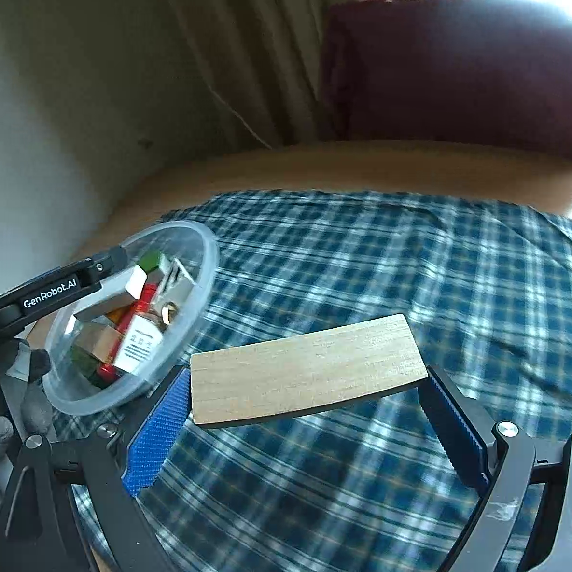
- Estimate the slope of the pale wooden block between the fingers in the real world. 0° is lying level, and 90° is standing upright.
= 14 deg.
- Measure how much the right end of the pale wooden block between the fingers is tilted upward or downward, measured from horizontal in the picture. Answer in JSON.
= {"direction": "up", "degrees": 12}
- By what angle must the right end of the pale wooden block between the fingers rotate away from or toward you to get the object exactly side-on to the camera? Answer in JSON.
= {"turn": "toward", "degrees": 1}
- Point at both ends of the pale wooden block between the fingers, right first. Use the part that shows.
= (419, 345) and (188, 394)
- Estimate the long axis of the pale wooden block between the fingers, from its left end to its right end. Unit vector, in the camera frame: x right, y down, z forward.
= (0.98, -0.20, 0.01)
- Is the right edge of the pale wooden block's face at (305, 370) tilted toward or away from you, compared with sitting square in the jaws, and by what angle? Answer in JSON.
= {"direction": "toward", "degrees": 4}
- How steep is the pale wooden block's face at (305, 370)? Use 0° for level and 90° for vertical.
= 17 deg.
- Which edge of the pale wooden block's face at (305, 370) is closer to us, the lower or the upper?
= The lower edge.
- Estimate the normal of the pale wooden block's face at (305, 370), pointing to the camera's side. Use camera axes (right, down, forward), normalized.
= (-0.12, -0.60, -0.79)
